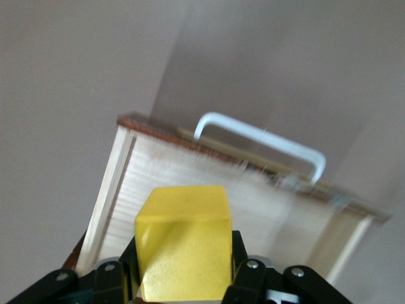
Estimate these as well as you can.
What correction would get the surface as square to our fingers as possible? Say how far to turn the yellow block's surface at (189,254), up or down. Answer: turn it up by 3°
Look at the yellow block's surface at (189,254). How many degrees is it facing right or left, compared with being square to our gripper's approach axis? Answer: left by 2°
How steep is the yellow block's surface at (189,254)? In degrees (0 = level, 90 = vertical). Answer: 10°
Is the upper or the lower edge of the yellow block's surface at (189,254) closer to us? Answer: upper
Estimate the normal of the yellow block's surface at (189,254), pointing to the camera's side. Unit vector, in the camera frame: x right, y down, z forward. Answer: (-0.03, 0.16, -0.99)
